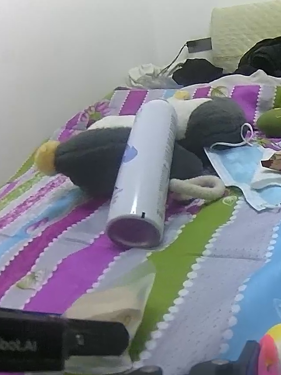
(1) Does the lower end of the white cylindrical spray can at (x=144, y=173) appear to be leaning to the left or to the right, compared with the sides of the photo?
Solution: left
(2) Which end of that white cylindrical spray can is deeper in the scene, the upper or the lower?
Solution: upper
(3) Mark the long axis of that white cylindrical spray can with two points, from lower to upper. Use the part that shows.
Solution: (x=134, y=247) and (x=160, y=99)
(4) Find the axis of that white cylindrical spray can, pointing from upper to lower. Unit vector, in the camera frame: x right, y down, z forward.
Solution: x=-0.11, y=0.74, z=-0.67
